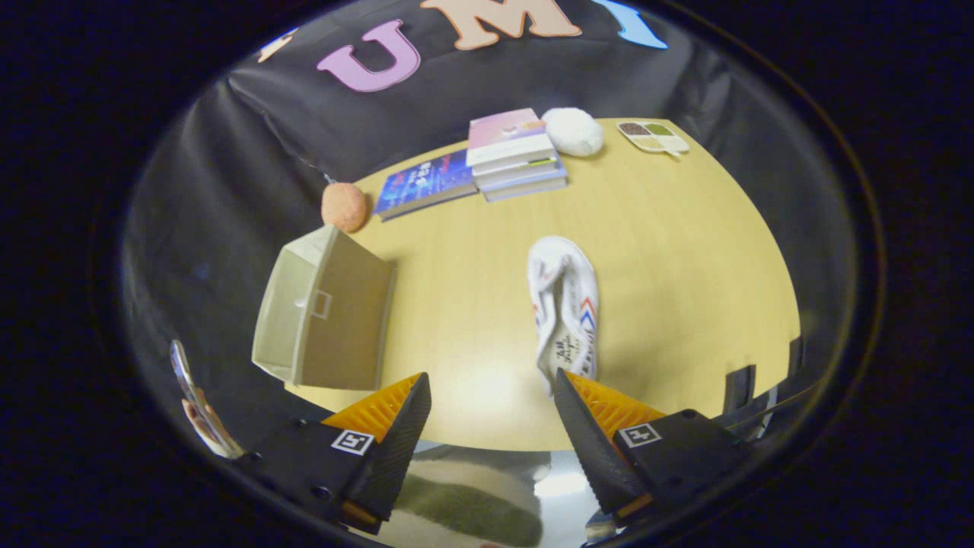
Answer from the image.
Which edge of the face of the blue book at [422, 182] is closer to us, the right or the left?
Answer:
right
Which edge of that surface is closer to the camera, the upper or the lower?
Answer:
lower
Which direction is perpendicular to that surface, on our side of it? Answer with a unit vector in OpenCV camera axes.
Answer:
(-0.32, -0.42, -0.85)
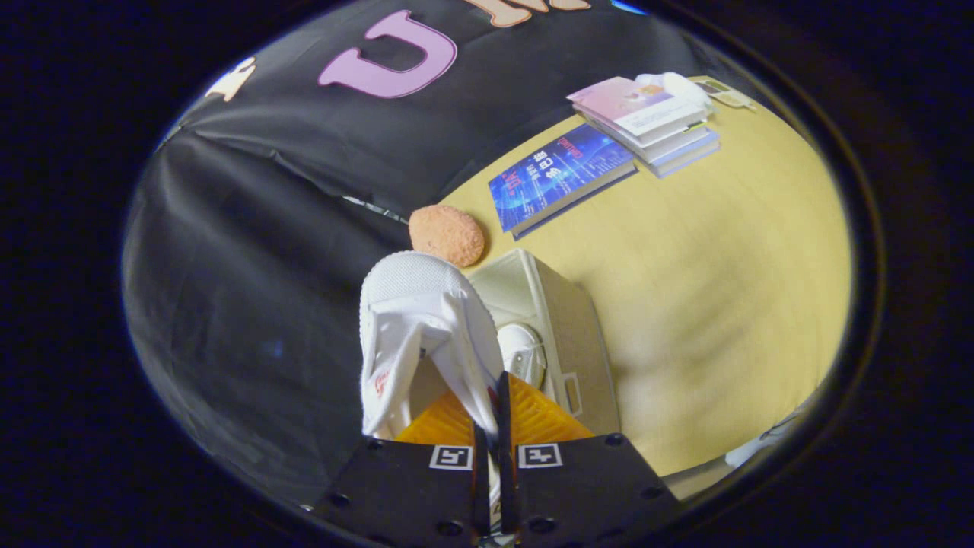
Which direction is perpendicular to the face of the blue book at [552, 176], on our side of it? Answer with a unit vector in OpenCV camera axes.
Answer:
(-0.64, -0.30, -0.70)
